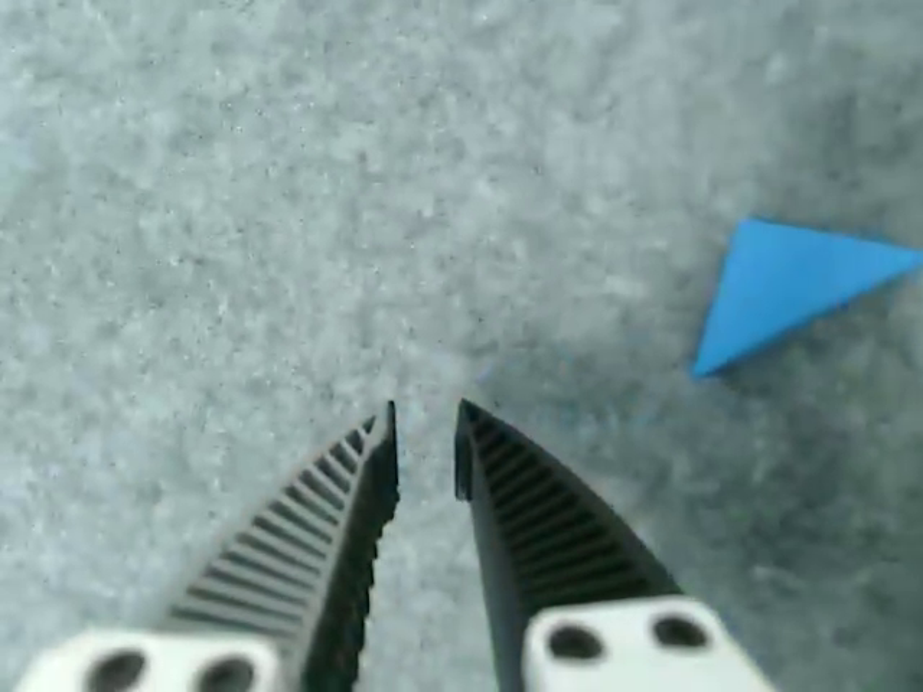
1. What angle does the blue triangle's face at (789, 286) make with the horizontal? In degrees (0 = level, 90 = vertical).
1°
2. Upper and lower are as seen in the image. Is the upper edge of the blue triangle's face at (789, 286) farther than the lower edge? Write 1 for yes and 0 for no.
1
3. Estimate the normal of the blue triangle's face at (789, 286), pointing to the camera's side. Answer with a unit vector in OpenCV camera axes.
(-0.23, -0.08, -0.97)
